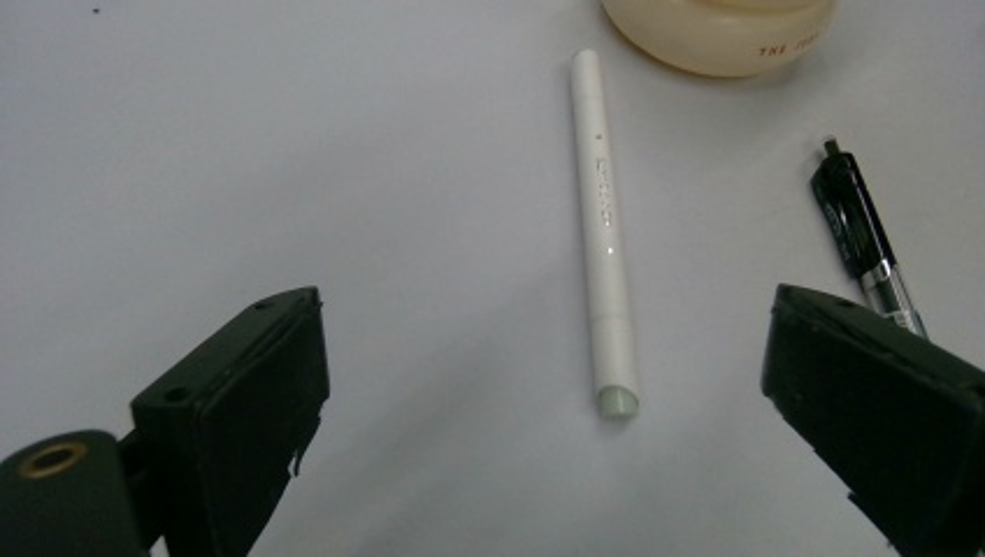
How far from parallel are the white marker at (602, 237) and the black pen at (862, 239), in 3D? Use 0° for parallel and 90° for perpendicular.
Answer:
3°.
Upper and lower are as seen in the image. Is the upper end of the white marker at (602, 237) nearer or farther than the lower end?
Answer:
Farther.
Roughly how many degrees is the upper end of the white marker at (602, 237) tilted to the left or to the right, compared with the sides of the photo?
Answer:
To the left by 6°.
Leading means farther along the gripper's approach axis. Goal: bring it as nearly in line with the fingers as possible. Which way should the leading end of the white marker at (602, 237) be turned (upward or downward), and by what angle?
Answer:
Turn it downward by 47°.
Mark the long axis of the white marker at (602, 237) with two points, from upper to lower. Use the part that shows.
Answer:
(583, 50) and (619, 417)
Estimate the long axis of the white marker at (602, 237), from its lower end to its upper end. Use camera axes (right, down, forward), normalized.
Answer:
x=0.01, y=-0.90, z=0.43
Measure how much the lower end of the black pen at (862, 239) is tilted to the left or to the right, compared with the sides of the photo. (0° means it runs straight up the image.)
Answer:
To the right by 22°.
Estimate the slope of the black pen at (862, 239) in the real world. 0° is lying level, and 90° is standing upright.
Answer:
0°.
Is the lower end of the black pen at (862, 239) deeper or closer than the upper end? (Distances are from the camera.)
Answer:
Closer.
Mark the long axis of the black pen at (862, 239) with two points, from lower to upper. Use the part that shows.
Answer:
(904, 341) and (822, 142)
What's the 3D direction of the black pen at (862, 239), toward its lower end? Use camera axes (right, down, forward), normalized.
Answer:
x=0.05, y=0.90, z=-0.43
